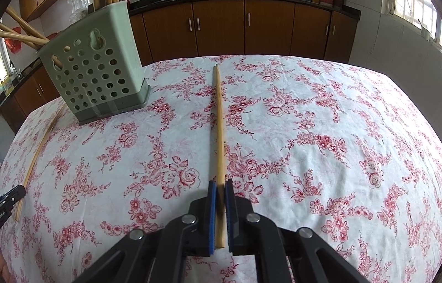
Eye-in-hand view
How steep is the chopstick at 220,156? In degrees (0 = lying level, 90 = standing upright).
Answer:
0°
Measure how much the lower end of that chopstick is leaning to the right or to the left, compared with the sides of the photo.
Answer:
right by 1°
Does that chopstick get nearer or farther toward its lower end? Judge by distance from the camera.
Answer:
nearer
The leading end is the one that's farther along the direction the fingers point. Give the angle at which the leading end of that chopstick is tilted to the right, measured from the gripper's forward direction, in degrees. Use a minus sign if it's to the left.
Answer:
-1
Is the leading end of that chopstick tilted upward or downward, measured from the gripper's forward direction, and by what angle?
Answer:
up by 35°
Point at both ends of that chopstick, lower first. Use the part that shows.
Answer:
222,248 and 218,64
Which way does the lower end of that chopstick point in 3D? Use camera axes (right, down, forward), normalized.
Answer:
[0.02, 0.75, -0.66]
